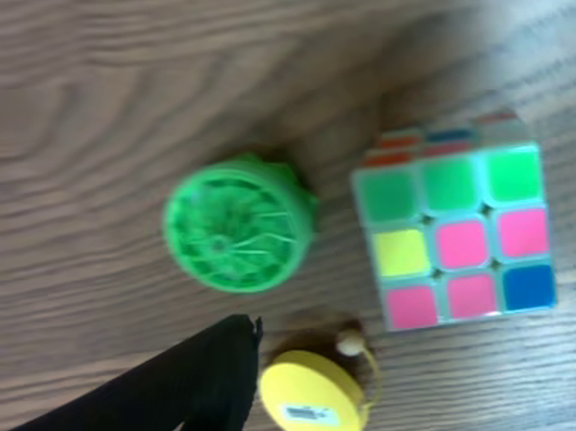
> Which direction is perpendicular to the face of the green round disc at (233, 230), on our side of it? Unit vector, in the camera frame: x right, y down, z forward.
[-0.32, 0.33, -0.89]
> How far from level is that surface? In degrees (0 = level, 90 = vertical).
2 degrees
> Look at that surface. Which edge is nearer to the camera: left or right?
right
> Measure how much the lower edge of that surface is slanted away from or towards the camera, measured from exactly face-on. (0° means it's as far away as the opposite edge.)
23 degrees away
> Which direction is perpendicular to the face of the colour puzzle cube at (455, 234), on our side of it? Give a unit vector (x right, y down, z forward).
[-0.31, 0.35, -0.88]
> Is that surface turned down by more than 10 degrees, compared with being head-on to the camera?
yes
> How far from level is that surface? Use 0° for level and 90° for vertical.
0 degrees
